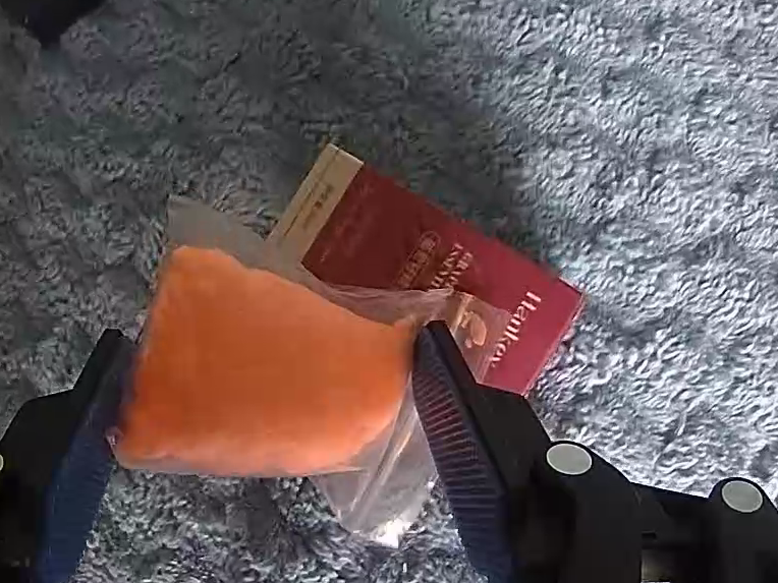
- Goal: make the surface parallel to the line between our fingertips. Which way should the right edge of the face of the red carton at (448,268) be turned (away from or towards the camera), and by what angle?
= Turn it 17° away from the camera
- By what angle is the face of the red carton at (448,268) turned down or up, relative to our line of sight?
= 5° up
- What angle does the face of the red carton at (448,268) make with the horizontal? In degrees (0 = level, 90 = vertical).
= 10°
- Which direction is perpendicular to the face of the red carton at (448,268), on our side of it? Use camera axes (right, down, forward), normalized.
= [-0.11, -0.05, -0.99]
